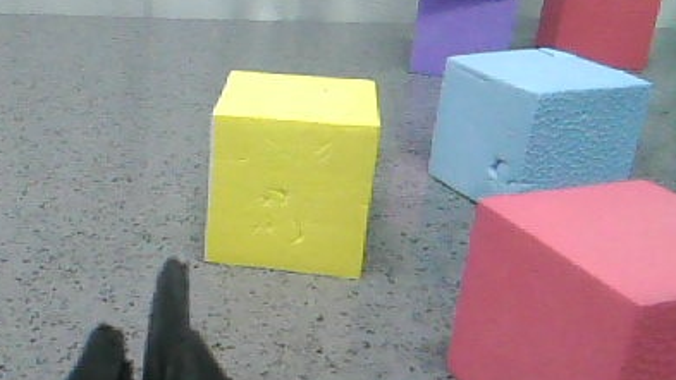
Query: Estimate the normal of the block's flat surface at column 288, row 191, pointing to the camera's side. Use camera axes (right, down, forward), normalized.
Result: x=-0.02, y=0.38, z=-0.92
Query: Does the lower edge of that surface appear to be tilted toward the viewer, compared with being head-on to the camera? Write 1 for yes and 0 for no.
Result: 0
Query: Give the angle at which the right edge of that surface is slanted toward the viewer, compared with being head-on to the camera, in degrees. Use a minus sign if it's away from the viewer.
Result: 4
